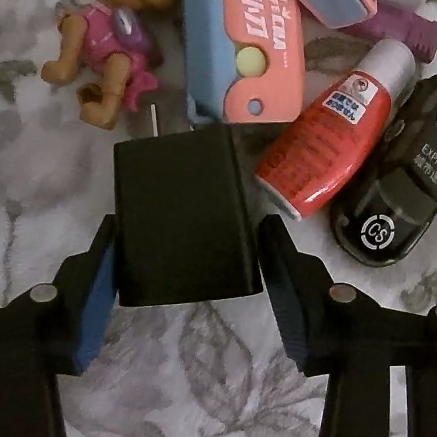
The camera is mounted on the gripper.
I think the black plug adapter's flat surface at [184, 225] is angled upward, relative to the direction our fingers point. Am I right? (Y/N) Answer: Y
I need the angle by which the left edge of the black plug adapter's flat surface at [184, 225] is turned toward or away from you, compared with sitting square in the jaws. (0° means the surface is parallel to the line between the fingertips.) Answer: 8 degrees away
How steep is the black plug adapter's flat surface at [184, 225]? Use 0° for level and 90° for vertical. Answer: 6 degrees
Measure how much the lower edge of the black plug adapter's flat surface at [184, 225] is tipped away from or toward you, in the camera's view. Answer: 5 degrees toward
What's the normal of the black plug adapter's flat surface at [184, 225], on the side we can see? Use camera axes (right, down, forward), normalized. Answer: [-0.06, -0.10, -0.99]
